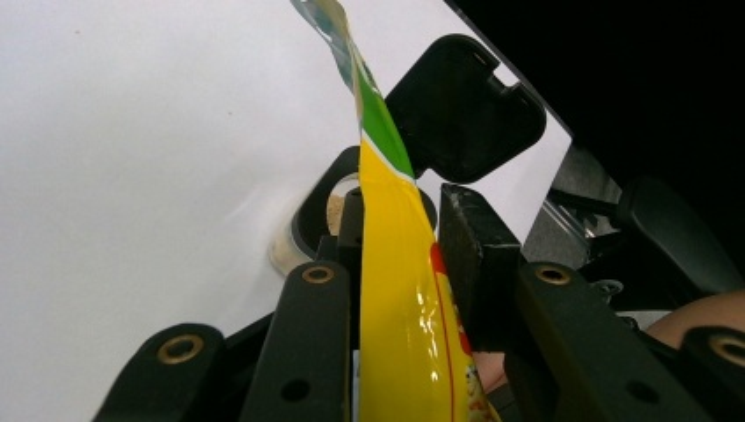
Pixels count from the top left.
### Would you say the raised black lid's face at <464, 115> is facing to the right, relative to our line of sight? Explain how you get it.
Normal (right, down, forward): x=-0.42, y=0.64, z=-0.64
Result: nope

